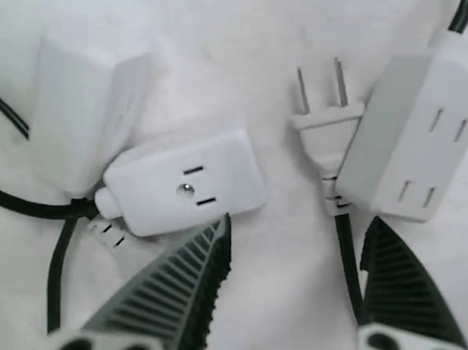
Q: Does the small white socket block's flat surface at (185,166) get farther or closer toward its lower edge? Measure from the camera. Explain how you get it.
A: Normal (right, down, forward): (-0.04, 0.39, -0.92)
Result: farther
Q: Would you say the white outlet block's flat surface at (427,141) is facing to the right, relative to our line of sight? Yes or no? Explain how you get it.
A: Normal (right, down, forward): (0.17, 0.35, -0.92)
Result: yes
